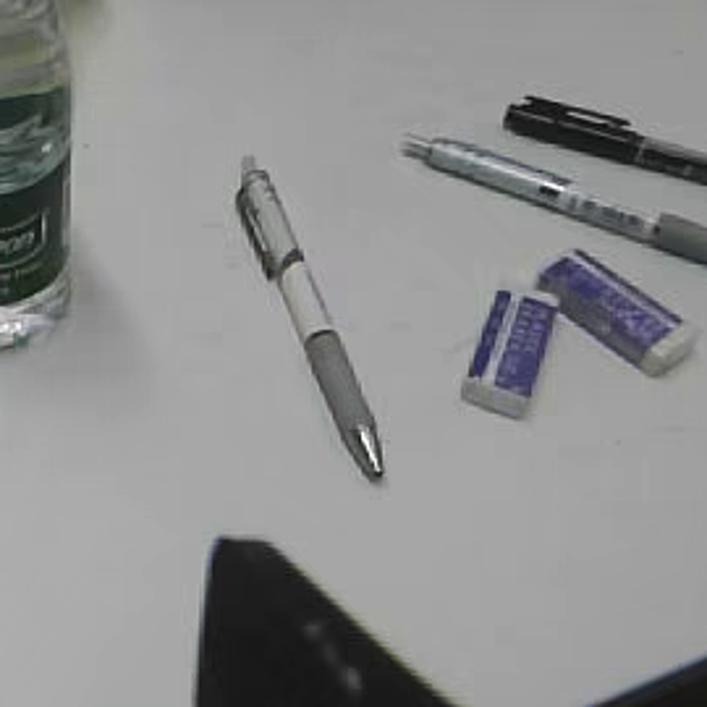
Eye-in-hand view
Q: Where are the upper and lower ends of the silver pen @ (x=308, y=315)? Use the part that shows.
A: (x=239, y=160) and (x=380, y=477)
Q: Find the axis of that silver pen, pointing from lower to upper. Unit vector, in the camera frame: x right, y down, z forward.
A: [-0.32, -0.75, 0.57]
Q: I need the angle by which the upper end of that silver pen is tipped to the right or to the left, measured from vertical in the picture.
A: 24° left
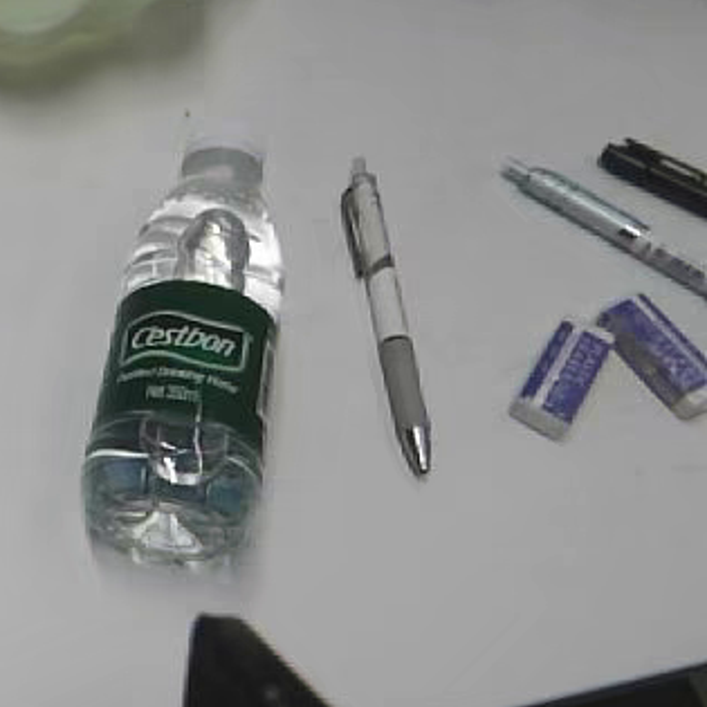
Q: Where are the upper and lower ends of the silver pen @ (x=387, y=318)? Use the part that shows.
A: (x=349, y=160) and (x=426, y=475)
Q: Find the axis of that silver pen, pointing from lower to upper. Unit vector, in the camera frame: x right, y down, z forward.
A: [-0.18, -0.83, 0.52]
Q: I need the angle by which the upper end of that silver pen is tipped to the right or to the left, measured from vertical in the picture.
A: 14° left
